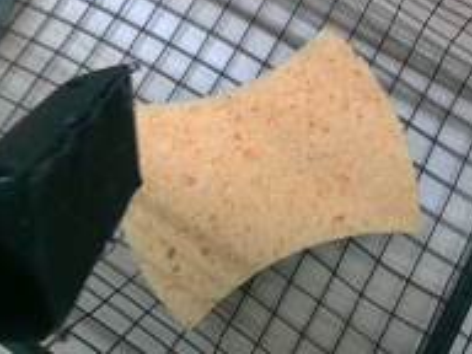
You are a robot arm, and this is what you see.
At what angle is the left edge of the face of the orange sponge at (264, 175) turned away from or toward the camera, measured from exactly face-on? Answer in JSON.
{"direction": "away", "degrees": 3}

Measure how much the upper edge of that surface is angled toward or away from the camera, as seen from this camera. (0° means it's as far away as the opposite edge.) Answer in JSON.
{"direction": "away", "degrees": 4}

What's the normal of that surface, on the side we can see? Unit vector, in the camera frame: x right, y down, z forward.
x=-0.11, y=-0.07, z=-0.99

